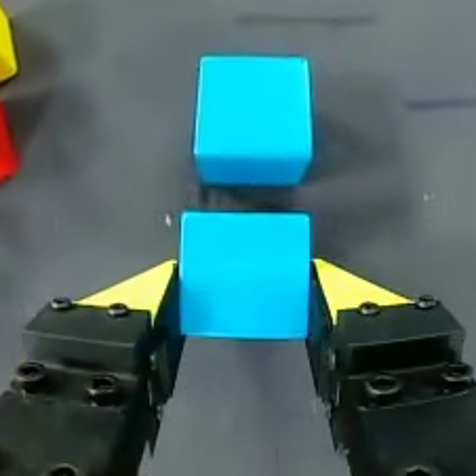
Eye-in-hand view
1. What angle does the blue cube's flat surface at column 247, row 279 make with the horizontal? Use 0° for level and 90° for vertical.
2°
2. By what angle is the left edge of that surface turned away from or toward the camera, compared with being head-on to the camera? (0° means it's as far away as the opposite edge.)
away by 1°
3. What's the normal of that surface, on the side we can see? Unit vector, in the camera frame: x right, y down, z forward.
x=-0.03, y=-0.14, z=-0.99
